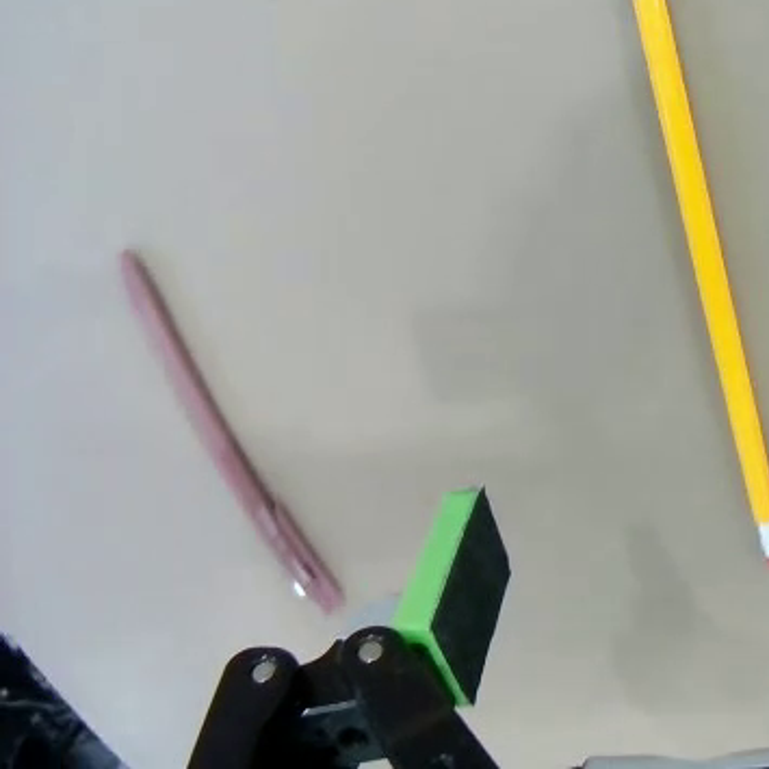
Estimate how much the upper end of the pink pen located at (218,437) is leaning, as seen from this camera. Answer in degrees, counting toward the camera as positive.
13
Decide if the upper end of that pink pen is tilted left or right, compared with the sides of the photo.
left
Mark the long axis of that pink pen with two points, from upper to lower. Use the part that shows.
(122,252) and (334,610)
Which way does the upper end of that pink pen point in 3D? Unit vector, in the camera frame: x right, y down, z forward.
[-0.46, -0.85, -0.26]
